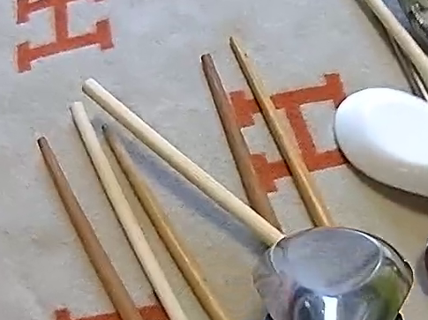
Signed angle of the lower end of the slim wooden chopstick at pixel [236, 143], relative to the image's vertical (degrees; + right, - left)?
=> 20
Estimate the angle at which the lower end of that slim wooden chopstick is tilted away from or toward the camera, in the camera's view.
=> Toward the camera by 23 degrees.
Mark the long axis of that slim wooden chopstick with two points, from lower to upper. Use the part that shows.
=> [270, 231] and [203, 54]
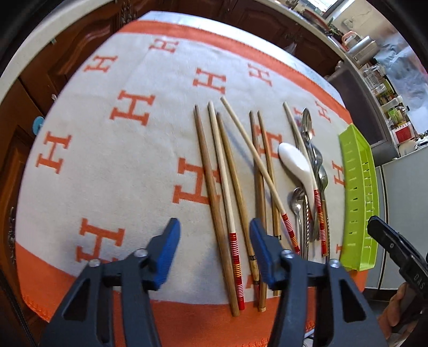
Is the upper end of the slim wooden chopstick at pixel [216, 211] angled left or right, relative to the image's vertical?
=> Left.
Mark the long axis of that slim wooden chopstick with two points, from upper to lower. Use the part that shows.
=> [195, 104] and [236, 316]
